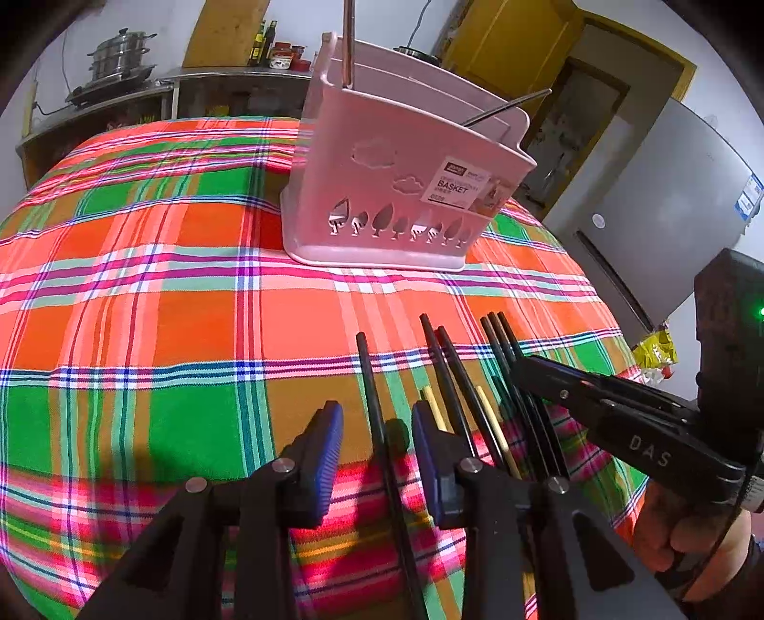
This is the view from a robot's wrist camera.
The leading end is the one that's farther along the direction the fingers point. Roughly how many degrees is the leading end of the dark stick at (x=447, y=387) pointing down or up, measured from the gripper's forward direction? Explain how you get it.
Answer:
Ends: upper (x=421, y=314); lower (x=471, y=460)
Axis, lower to upper (right, down, forward): x=-0.23, y=-0.79, z=0.57
Fingers: x=-0.02, y=-0.19, z=0.98
Result: up by 43 degrees
